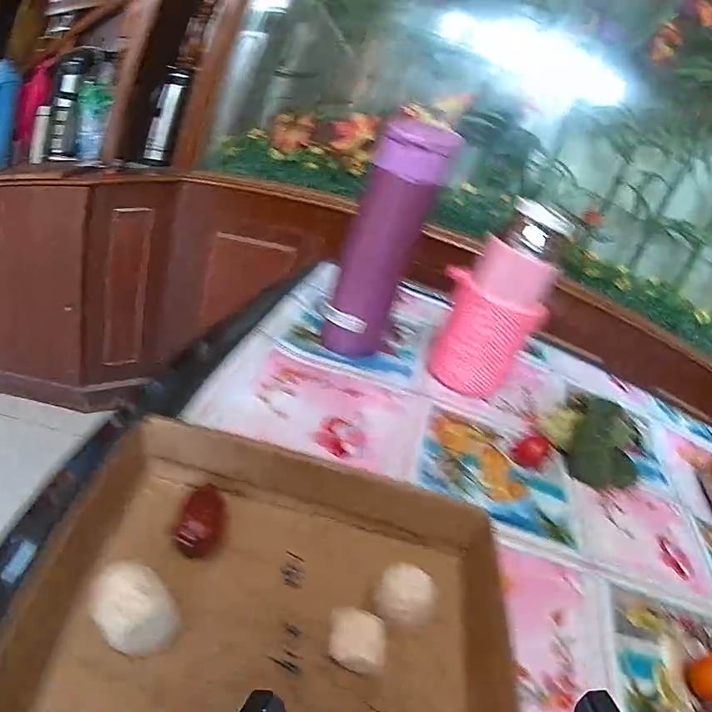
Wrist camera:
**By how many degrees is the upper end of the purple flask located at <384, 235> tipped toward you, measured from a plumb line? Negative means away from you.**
0

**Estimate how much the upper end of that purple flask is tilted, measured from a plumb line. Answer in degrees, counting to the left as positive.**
1

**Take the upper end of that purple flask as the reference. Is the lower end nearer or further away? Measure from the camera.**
Further away.

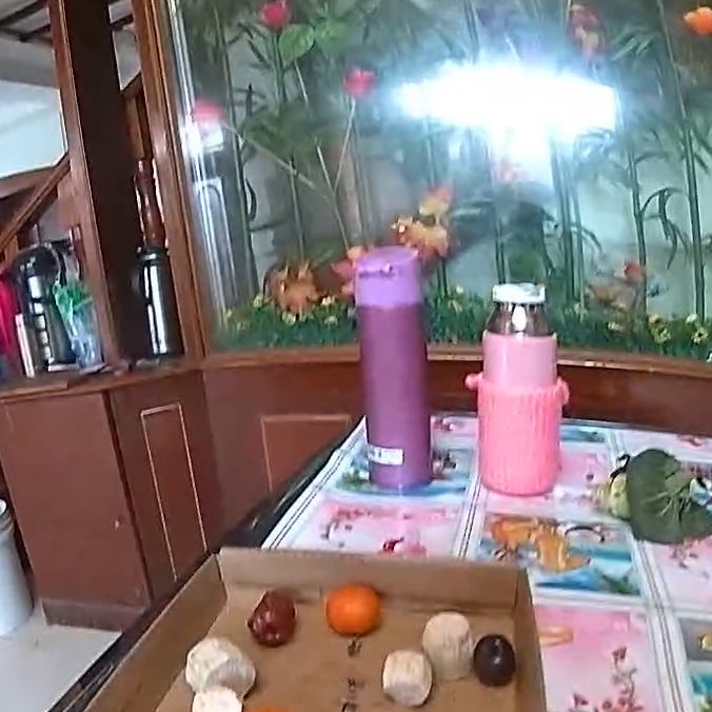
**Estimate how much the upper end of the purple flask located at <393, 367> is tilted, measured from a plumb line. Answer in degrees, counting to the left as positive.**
2

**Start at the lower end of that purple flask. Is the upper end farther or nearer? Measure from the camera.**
Nearer.

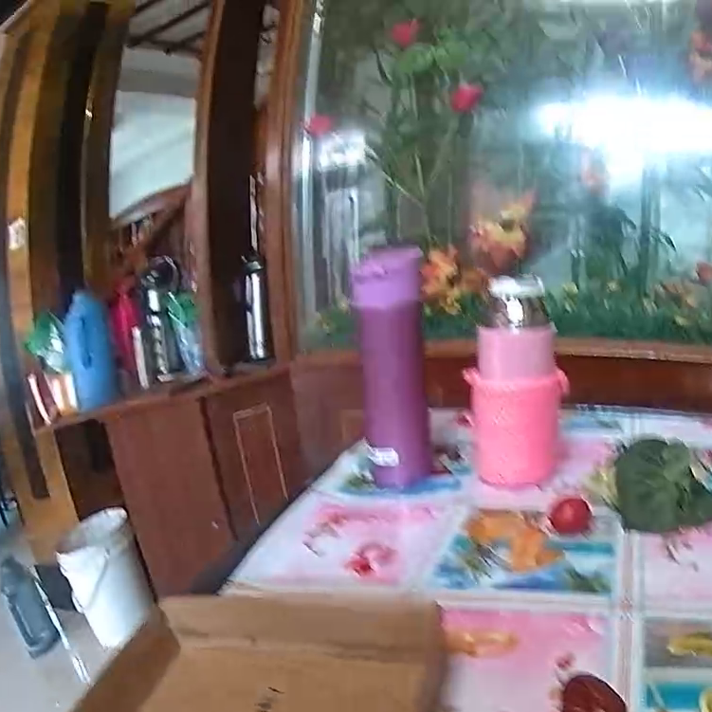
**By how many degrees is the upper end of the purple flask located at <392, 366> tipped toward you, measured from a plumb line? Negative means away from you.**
0

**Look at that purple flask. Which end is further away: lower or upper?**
Lower.

